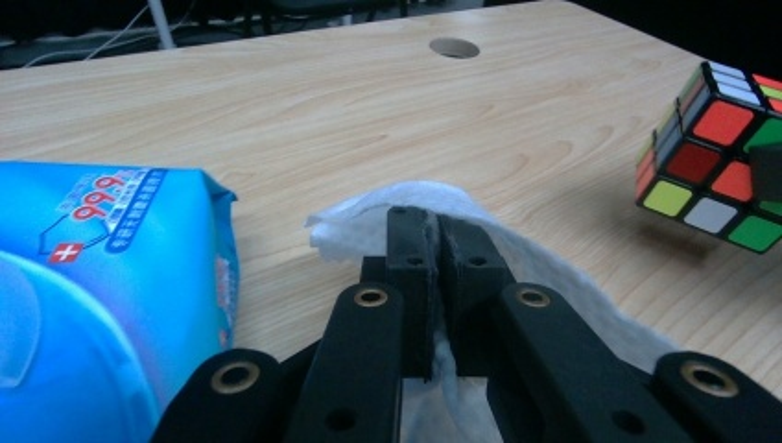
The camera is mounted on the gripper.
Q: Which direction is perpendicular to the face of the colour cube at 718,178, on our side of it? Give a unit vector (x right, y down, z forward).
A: x=-0.46, y=0.50, z=-0.73
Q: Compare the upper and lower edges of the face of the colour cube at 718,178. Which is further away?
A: the lower edge
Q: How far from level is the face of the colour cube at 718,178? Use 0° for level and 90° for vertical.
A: 82°
